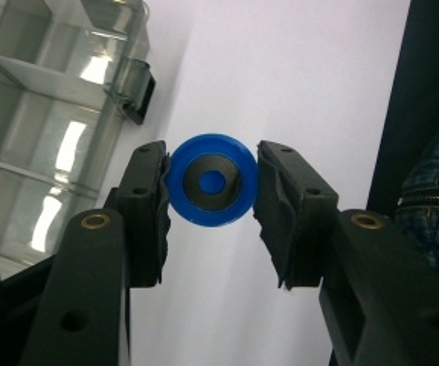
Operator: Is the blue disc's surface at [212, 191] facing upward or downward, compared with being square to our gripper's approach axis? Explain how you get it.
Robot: Normal (right, down, forward): (0.10, 0.06, -0.99)
Fingers: (-0.08, -0.30, 0.95)
Result: Upward
